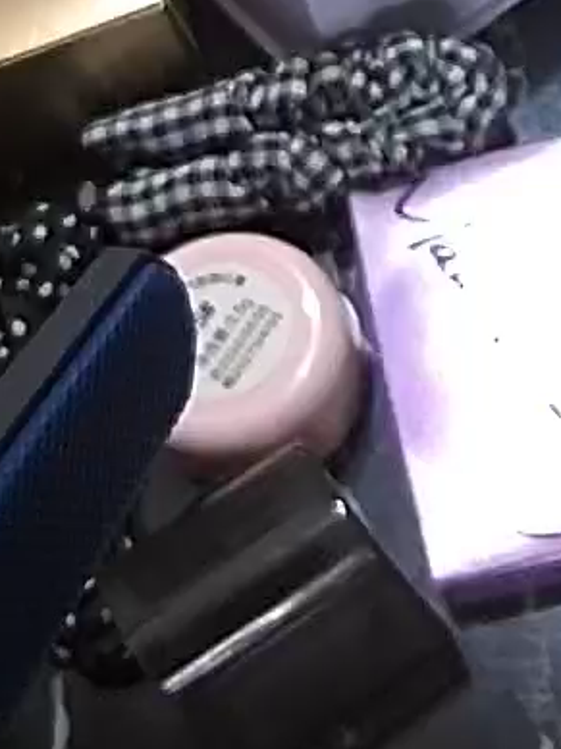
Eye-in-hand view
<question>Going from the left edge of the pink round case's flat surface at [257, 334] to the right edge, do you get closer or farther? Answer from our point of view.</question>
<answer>closer</answer>
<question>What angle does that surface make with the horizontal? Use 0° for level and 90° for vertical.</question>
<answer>0 deg</answer>
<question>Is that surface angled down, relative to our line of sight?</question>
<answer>no</answer>
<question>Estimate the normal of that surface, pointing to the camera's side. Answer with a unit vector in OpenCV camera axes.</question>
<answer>(-0.28, -0.41, -0.87)</answer>
